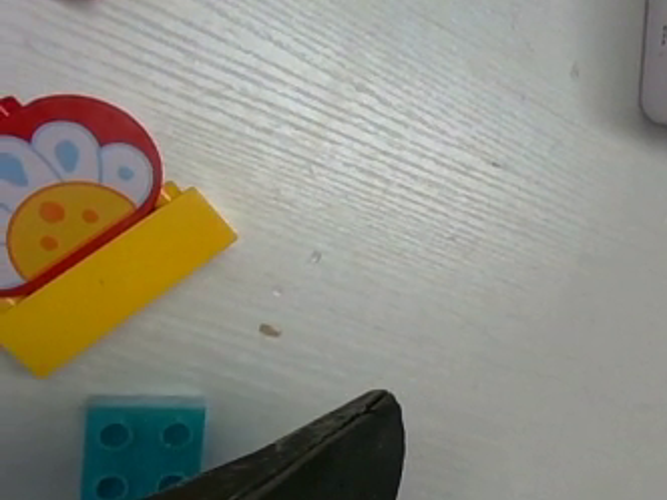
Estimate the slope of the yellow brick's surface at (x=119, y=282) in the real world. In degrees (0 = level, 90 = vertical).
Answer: 1 degree.
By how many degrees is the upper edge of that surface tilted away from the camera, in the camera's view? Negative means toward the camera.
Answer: -2
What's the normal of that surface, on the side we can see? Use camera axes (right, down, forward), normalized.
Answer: (0.19, 0.00, -0.98)
